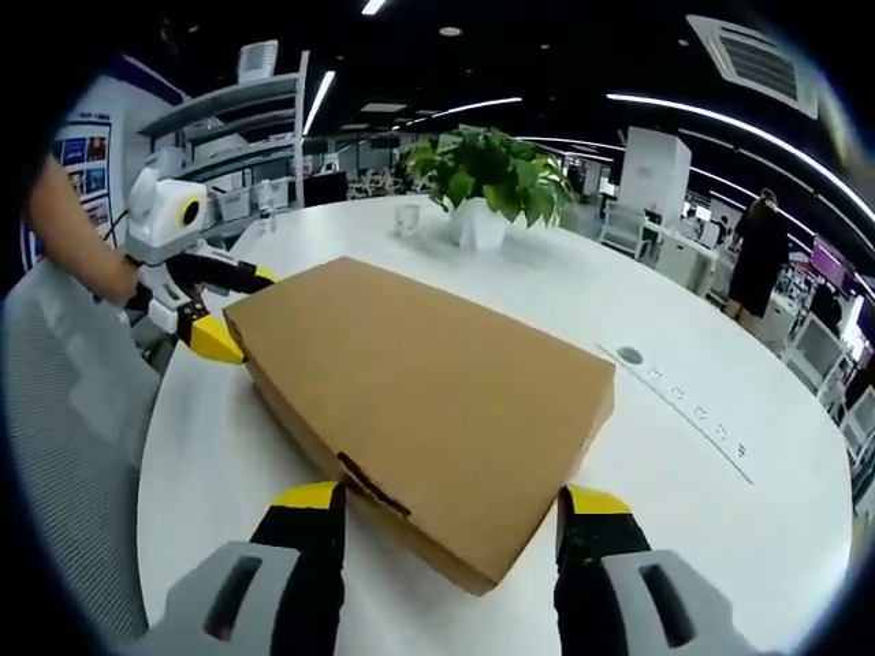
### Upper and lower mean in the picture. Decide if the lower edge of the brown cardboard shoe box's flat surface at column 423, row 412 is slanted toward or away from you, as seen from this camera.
Toward me

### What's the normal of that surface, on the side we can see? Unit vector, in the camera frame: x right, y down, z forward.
(0.01, -0.83, -0.55)

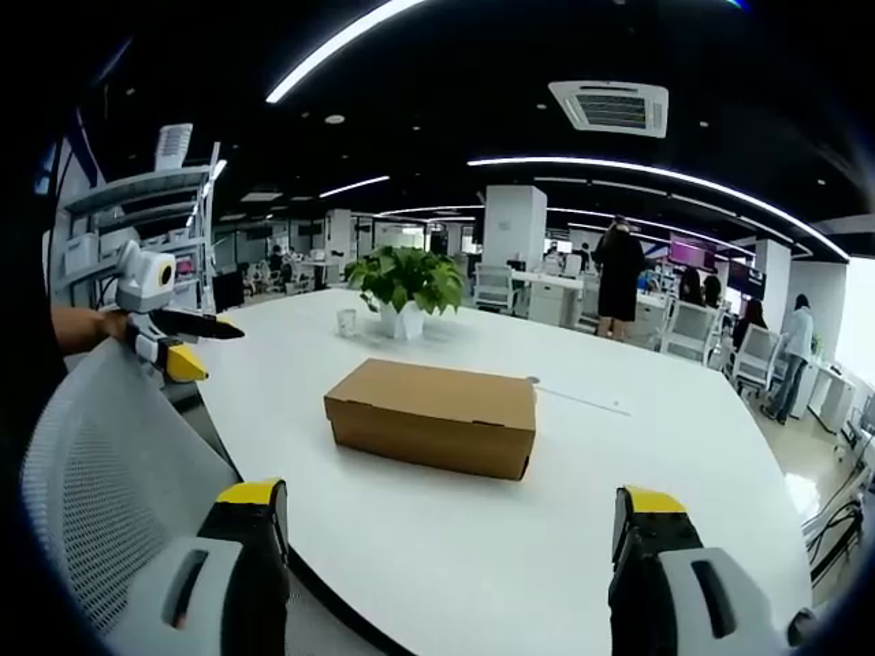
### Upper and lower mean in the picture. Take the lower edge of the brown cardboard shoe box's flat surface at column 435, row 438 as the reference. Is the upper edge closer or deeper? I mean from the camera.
Closer

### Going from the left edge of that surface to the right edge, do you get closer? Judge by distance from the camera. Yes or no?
Yes

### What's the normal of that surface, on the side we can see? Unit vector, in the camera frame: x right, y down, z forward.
(-0.25, 0.28, -0.93)

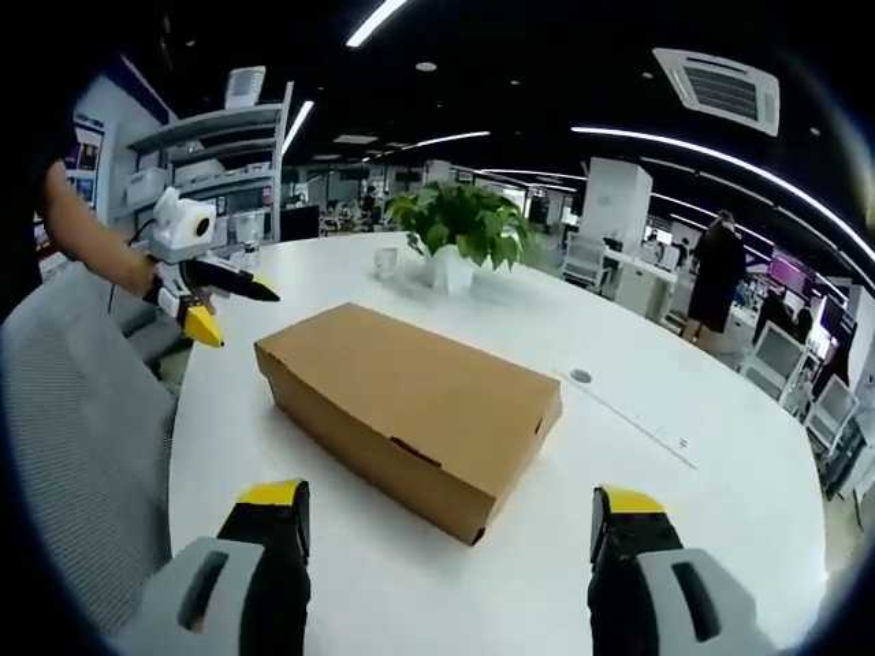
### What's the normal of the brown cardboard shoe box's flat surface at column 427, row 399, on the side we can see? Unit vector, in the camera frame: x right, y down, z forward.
(0.08, -0.90, -0.43)

